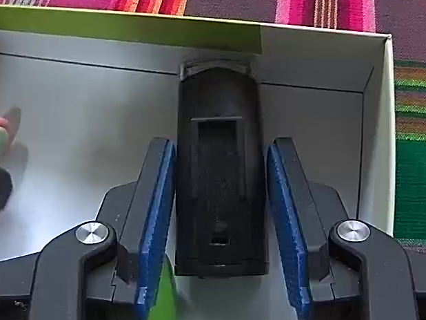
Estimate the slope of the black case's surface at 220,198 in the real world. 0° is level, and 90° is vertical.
10°
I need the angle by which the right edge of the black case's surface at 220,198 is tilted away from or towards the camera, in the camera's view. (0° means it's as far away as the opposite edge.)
away from the camera by 2°
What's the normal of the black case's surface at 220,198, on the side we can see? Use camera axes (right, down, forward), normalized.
[0.01, -0.18, -0.98]
